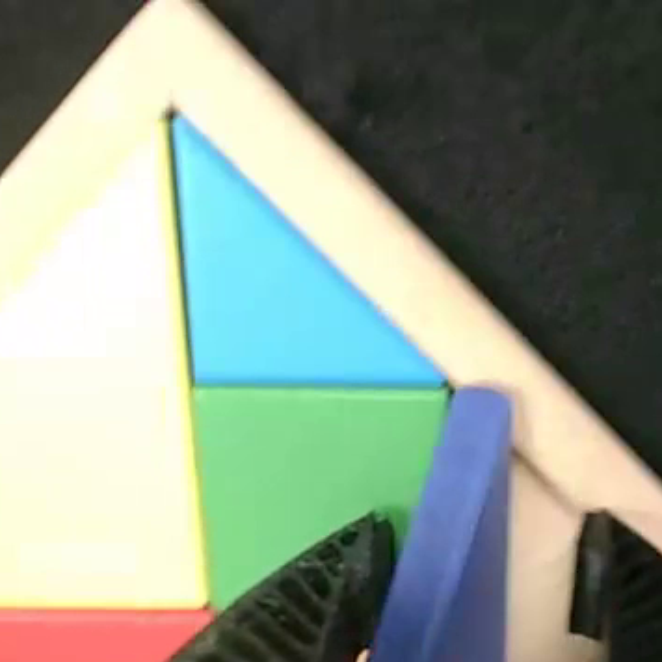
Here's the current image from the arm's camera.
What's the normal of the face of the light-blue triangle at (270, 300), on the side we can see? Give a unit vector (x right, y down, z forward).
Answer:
(-0.13, 0.20, -0.97)
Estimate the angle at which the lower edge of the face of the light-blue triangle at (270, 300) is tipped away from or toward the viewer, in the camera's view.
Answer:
away from the viewer by 10°
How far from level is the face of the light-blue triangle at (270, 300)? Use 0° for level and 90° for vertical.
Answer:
2°
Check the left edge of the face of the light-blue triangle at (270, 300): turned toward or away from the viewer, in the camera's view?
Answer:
away from the viewer
